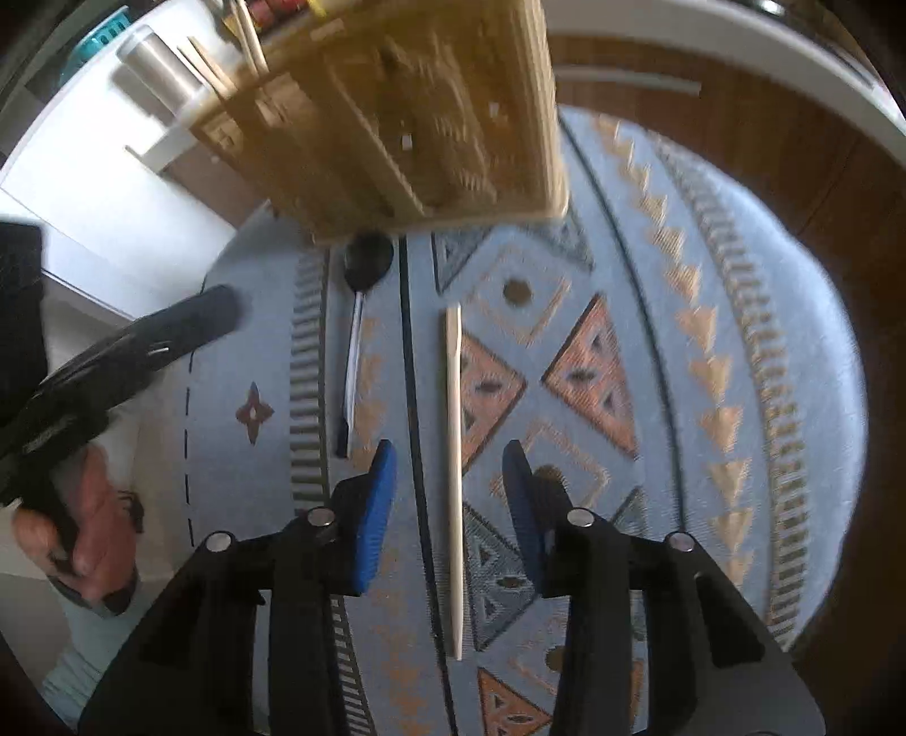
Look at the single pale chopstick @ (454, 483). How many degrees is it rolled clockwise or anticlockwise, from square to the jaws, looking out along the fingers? 1° anticlockwise.
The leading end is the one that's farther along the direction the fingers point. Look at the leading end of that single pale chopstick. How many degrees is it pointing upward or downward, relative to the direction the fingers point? 60° up.
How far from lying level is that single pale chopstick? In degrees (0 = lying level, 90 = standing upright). 0°.
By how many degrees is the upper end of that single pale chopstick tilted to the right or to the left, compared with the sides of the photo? 1° left.
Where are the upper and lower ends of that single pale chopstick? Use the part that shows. (451, 304) and (457, 659)
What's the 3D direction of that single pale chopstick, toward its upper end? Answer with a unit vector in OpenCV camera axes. (-0.02, -0.97, 0.26)
